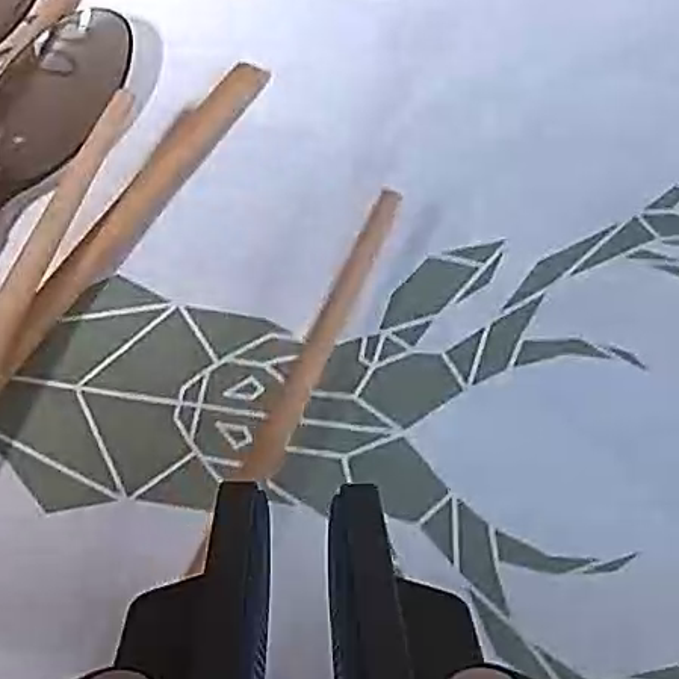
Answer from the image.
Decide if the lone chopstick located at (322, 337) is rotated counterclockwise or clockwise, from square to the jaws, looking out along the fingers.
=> Clockwise.
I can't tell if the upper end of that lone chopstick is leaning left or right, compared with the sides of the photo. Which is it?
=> Right.
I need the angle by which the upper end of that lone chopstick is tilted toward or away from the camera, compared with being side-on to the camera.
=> 21 degrees away from the camera.
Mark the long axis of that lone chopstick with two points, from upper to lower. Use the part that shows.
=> (395, 190) and (248, 483)
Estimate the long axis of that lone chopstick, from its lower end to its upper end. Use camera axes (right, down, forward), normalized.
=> (0.42, -0.84, 0.35)
